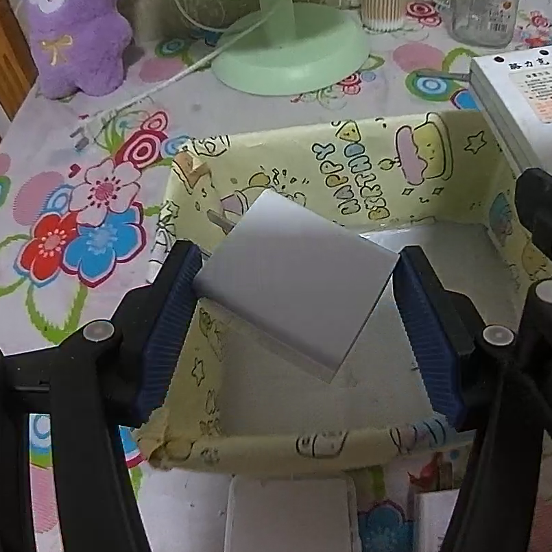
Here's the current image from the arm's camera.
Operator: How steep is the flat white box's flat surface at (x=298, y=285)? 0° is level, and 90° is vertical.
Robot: 10 degrees
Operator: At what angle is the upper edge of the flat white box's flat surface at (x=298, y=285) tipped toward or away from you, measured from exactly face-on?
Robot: 21 degrees away from me
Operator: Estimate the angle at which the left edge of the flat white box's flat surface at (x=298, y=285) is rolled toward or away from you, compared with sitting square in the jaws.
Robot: 1 degree away from me
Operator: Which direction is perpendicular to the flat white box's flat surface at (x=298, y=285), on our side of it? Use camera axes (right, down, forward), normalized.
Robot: (-0.03, -0.38, -0.92)
